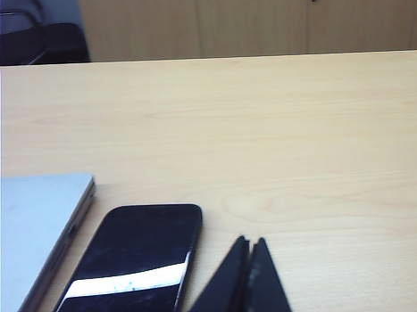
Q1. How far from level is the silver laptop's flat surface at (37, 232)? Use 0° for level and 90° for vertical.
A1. 1 degree

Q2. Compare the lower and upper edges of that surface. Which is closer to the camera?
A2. Lower

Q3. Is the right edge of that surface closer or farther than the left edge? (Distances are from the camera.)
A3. Closer

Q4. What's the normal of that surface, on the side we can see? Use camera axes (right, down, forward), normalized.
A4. (-0.10, -0.83, -0.54)

